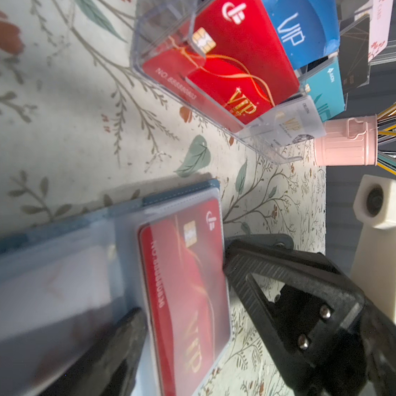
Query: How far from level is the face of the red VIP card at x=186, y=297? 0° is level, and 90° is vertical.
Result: 2 degrees
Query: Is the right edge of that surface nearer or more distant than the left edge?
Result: More distant
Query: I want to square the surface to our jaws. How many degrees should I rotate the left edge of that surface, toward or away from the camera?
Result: Turn it 64 degrees away from the camera
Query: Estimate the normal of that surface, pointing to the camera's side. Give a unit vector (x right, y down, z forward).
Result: [0.78, 0.01, -0.62]
